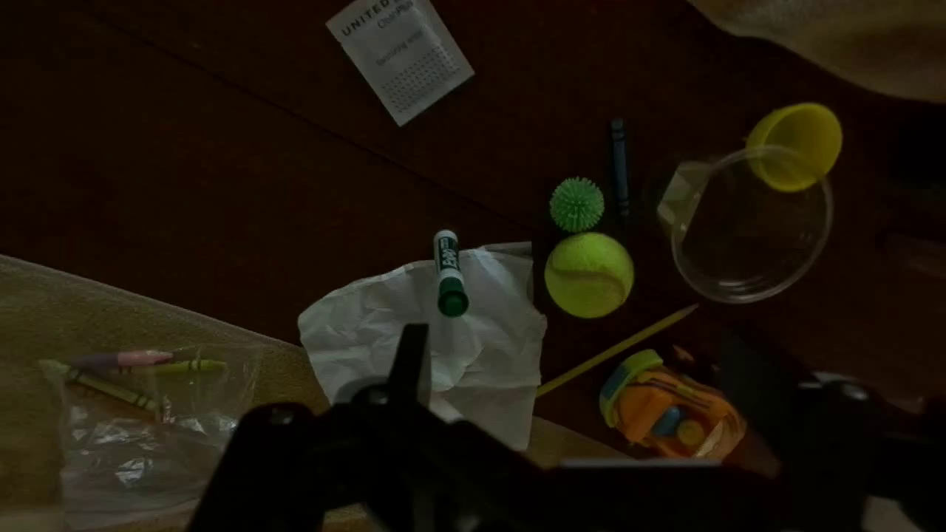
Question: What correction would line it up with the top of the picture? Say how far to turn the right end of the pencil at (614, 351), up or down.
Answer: turn it down by 29 degrees

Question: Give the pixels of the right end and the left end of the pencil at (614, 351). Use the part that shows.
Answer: (697, 305) and (534, 394)

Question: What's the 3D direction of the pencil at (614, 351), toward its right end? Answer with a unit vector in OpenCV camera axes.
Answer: (0.85, -0.51, -0.13)

